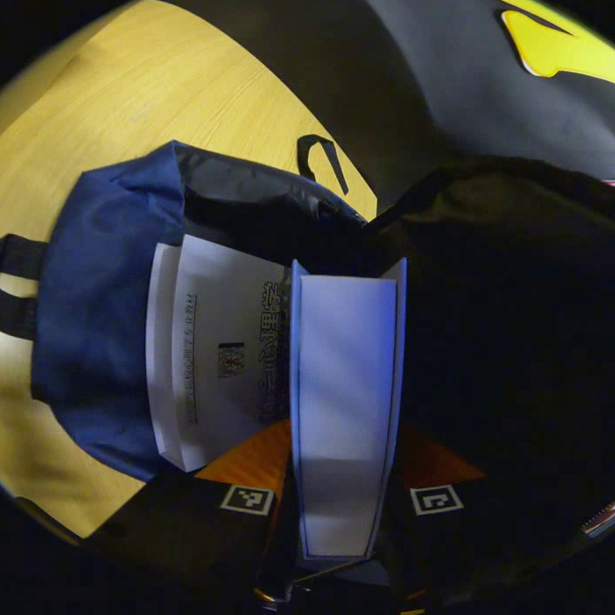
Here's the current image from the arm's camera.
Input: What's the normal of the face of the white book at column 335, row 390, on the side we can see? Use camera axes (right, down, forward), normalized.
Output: x=-0.15, y=0.00, z=-0.99
